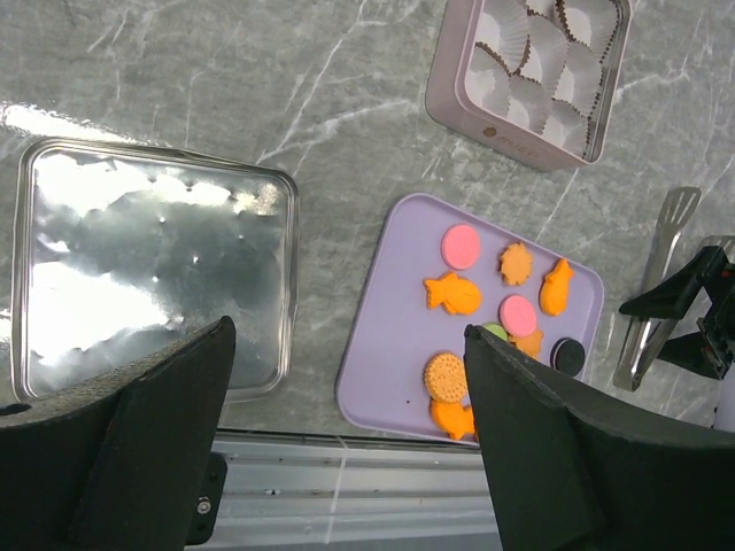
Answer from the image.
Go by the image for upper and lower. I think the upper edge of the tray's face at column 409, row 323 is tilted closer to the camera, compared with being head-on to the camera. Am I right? Yes.
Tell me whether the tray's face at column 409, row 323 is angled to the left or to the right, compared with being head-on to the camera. Right.
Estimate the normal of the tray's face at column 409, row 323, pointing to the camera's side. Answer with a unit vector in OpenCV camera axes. (0.43, 0.07, -0.90)
